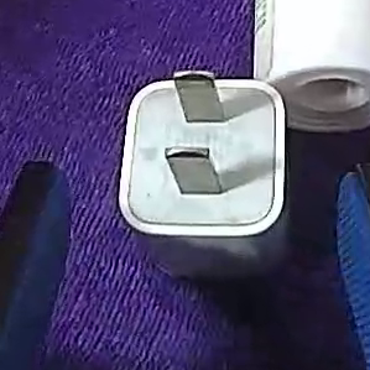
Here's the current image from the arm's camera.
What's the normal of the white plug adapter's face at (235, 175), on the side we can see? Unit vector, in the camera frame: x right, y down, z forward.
(-0.15, -0.32, -0.93)
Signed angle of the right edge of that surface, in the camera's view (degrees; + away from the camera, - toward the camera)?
-6
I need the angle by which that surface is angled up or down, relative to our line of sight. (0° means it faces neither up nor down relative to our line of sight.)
Up by 20°.
